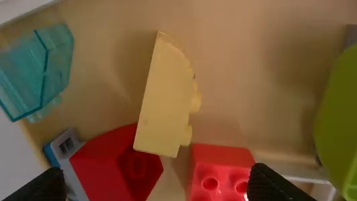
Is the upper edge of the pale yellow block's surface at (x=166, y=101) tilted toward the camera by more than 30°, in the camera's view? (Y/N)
N
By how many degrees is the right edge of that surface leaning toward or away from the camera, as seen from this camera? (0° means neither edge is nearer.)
4° toward
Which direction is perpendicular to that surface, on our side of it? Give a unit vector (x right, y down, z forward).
x=-0.02, y=0.32, z=-0.95
